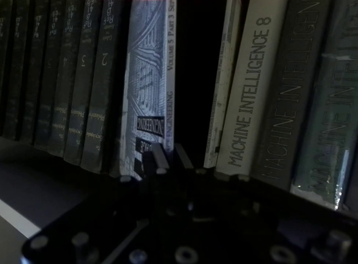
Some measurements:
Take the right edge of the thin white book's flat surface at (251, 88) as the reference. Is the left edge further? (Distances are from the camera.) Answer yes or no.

Yes

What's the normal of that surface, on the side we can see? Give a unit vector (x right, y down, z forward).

[-0.48, -0.05, -0.88]

